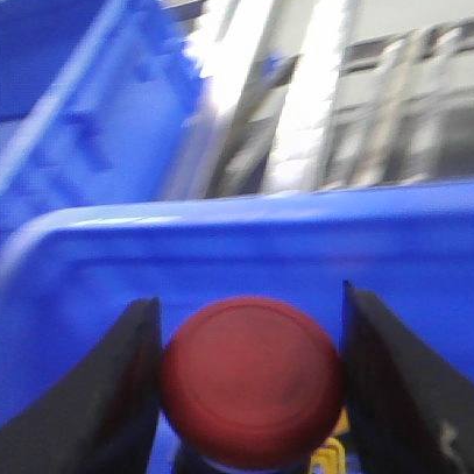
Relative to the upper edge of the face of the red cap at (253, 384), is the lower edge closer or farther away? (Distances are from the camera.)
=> closer
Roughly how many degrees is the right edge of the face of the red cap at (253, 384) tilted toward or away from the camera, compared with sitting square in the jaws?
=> 6° away
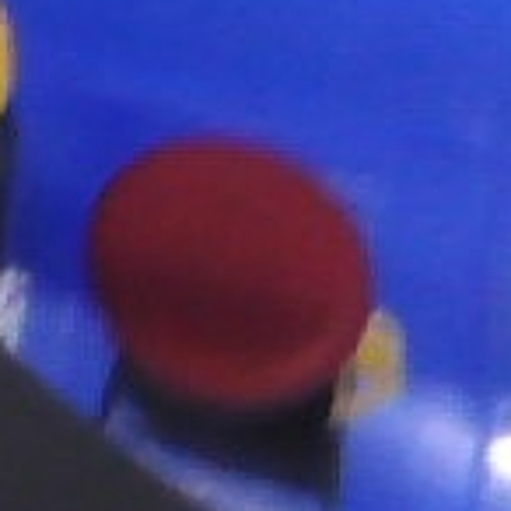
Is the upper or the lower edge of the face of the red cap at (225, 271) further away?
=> upper
